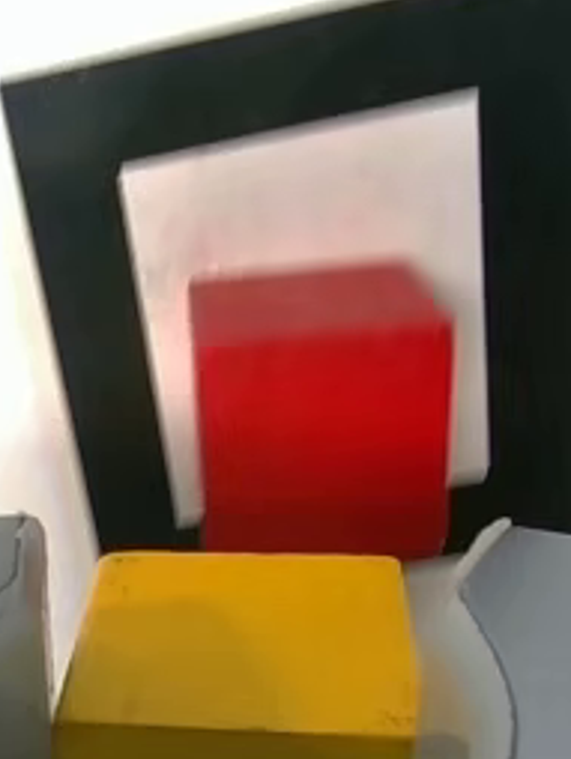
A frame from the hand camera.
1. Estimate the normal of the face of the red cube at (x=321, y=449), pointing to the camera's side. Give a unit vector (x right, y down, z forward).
[0.08, 0.29, -0.95]
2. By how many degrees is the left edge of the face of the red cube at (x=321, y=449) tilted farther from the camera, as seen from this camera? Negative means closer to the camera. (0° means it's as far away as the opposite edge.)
-6
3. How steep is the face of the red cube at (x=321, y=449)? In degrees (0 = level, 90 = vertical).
2°
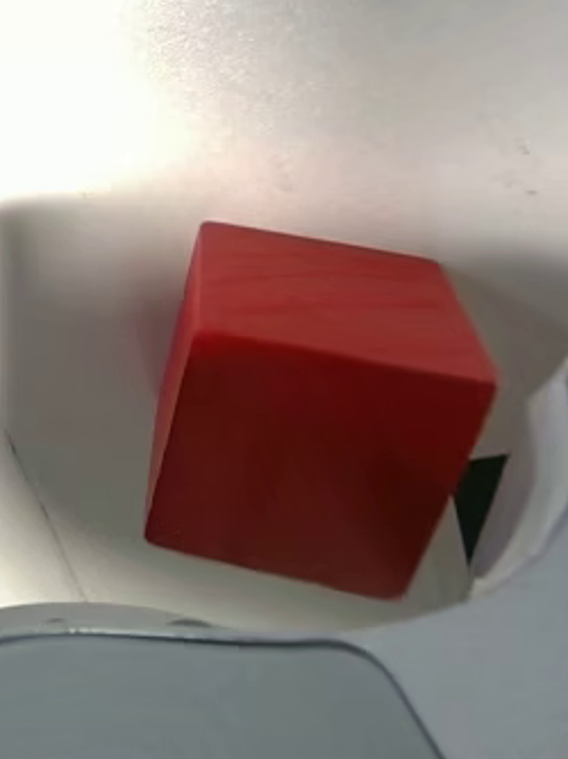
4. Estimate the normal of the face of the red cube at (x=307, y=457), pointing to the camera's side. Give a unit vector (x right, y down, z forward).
[0.03, 0.41, -0.91]
